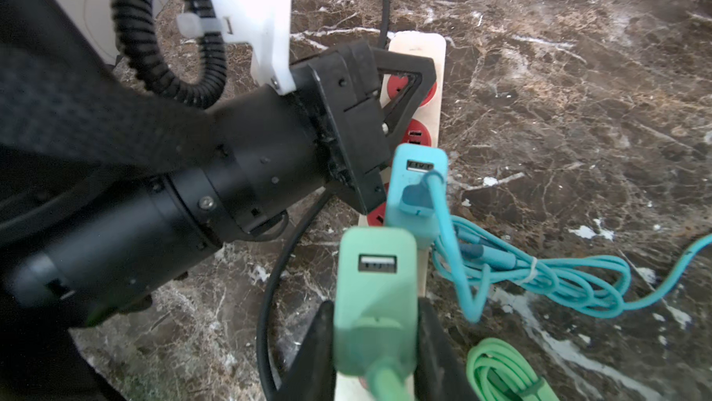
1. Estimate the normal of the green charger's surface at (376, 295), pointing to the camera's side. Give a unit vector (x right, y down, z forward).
(-0.06, -0.20, -0.98)
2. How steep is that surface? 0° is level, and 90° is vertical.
11 deg
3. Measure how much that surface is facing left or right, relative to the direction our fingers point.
right by 1 deg
